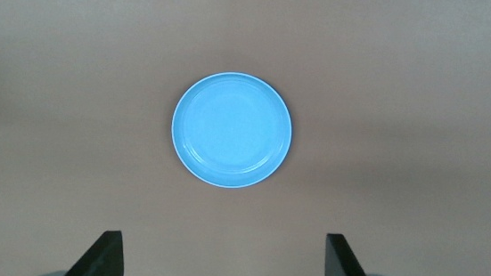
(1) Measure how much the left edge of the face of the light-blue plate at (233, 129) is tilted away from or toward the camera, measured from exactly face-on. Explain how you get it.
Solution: Normal (right, down, forward): x=-0.04, y=0.27, z=-0.96
Result: 4° away.
